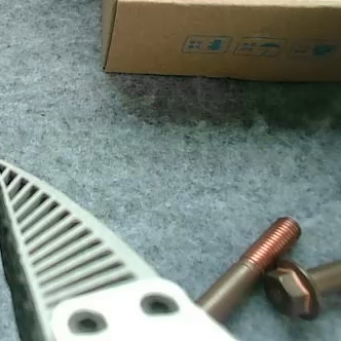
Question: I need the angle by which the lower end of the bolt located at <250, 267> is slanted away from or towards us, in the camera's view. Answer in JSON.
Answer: {"direction": "towards", "degrees": 26}

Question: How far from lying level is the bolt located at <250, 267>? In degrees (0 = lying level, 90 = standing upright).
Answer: 2°.

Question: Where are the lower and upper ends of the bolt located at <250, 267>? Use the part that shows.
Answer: <206, 312> and <295, 221>

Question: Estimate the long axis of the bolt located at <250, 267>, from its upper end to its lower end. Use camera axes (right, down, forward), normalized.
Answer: (-0.66, 0.59, -0.46)

